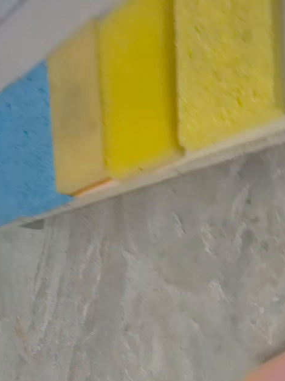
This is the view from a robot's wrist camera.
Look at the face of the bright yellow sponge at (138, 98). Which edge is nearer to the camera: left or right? Right.
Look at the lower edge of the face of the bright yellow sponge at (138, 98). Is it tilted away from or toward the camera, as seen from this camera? Toward.
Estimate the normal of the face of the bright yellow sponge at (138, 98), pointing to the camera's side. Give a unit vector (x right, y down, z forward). x=-0.70, y=-0.20, z=-0.69
